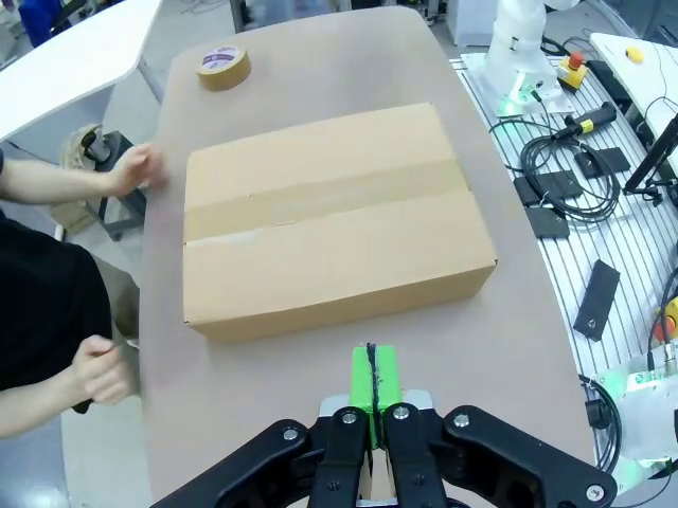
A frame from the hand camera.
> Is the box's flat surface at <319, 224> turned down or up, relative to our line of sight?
Up
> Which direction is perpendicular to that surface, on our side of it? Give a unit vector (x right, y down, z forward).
x=-0.08, y=-0.39, z=-0.92
